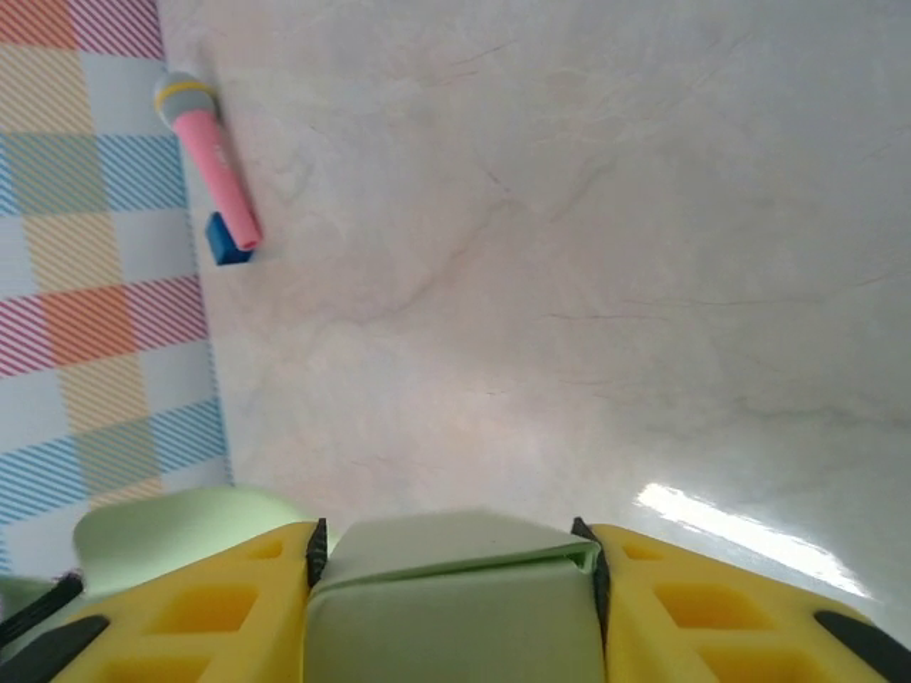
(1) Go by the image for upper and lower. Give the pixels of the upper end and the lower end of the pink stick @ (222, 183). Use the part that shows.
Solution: (187, 112) and (253, 248)
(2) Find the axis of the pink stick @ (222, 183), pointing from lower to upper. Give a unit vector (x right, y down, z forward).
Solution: [-0.45, -0.90, 0.01]
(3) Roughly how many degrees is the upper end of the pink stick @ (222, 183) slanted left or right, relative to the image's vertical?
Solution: left by 26°
